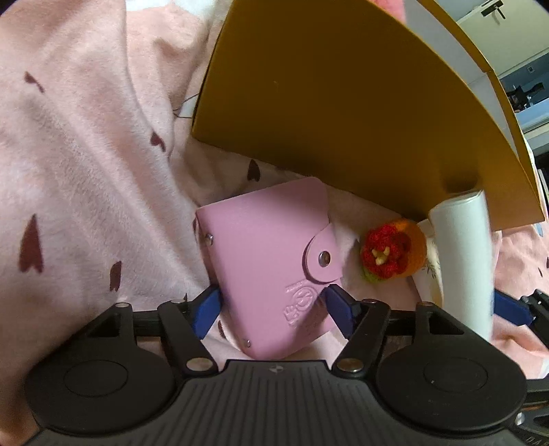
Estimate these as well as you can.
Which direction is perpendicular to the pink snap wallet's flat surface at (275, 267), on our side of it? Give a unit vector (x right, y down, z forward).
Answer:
x=0.38, y=-0.03, z=-0.93
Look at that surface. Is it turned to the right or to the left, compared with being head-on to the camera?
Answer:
right
